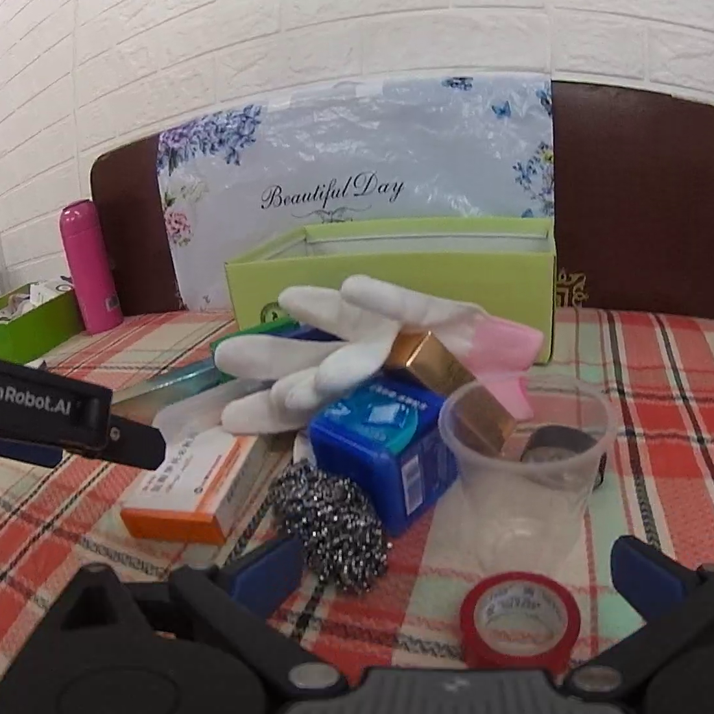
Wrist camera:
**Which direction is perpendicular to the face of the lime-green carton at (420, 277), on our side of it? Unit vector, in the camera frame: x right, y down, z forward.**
(-0.35, 0.46, -0.82)

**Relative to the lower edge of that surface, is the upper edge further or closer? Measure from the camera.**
closer

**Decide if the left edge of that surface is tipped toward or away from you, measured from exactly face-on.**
away

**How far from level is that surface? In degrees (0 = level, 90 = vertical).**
89 degrees

